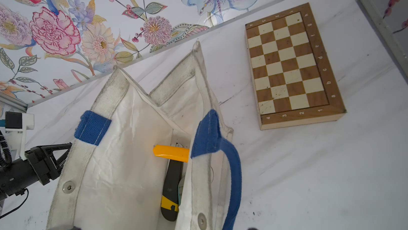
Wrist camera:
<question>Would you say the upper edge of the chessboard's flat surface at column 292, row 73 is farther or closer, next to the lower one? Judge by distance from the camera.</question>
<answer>Farther.</answer>
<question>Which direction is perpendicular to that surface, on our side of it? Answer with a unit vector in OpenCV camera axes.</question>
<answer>[-0.20, -0.43, -0.88]</answer>
